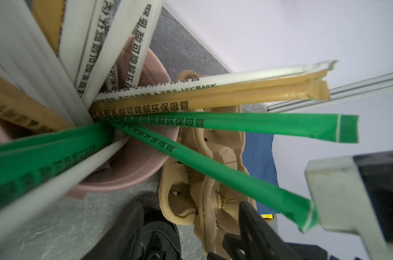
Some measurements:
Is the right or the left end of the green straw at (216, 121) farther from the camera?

Left.

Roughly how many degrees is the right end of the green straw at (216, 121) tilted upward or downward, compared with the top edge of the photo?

Down by 2°.

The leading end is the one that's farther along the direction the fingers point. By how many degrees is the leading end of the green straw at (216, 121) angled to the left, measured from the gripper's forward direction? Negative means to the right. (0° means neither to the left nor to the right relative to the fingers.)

71

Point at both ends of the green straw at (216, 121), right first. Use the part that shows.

(359, 126) and (111, 117)

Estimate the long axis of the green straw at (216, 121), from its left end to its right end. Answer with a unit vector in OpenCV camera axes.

(0.96, 0.05, -0.26)

